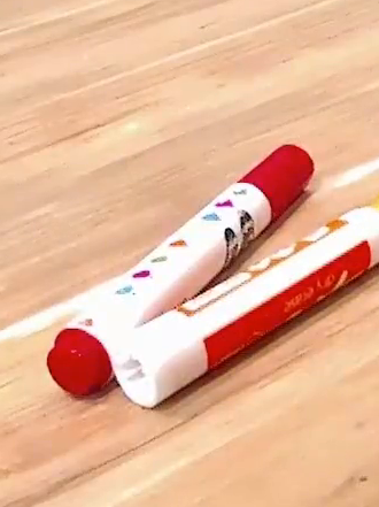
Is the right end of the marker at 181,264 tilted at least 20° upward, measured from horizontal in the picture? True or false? True.
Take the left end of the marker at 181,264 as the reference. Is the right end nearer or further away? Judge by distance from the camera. Further away.
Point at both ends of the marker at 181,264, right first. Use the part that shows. 310,155 and 49,374
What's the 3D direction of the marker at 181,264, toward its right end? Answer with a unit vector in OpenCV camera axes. x=0.51, y=-0.42, z=0.75
